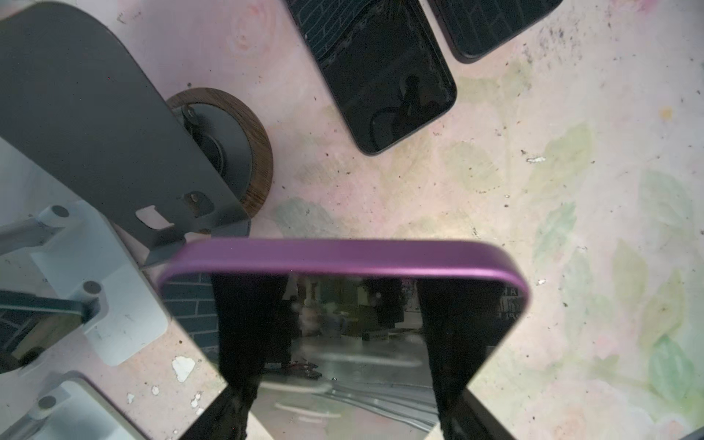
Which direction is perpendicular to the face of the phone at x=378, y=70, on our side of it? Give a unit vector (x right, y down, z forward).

x=-0.01, y=0.06, z=-1.00

